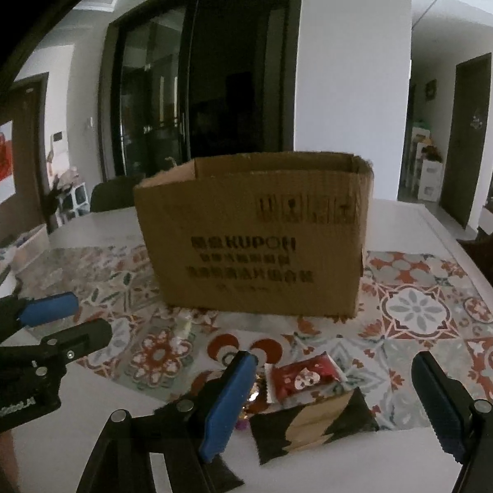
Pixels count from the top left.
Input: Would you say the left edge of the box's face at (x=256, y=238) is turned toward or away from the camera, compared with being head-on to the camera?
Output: Away from the camera
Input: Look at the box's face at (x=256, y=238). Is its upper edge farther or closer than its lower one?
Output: Closer
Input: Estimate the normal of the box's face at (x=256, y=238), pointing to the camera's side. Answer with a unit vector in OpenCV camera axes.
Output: x=-0.29, y=0.48, z=-0.83
